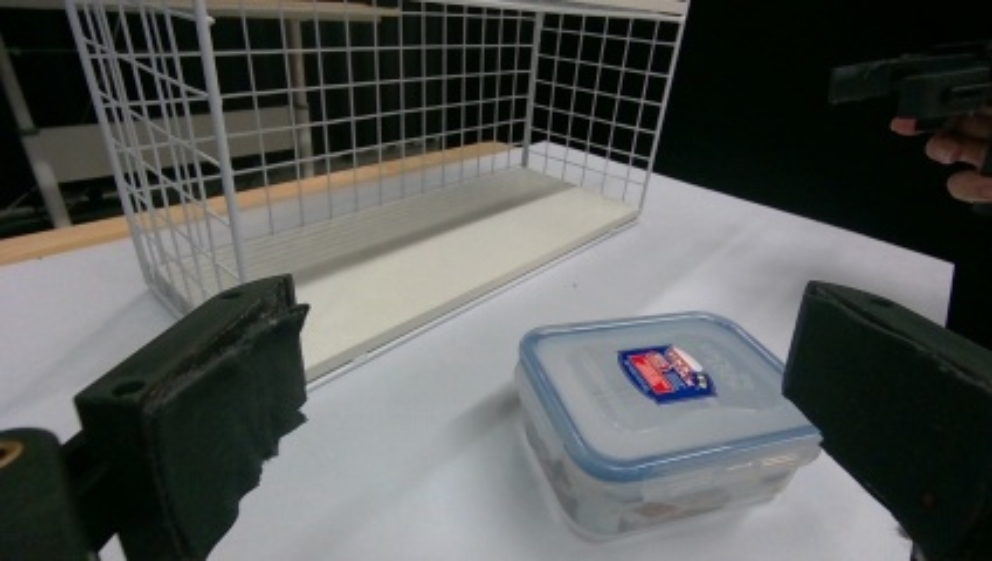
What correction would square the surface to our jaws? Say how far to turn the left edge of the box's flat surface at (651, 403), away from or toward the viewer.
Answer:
turn it away from the viewer by 4°
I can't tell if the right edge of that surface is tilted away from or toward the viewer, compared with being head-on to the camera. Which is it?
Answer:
away
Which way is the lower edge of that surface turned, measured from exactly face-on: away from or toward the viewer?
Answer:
toward
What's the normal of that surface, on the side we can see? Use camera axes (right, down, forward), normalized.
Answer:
x=0.08, y=-0.84, z=-0.53
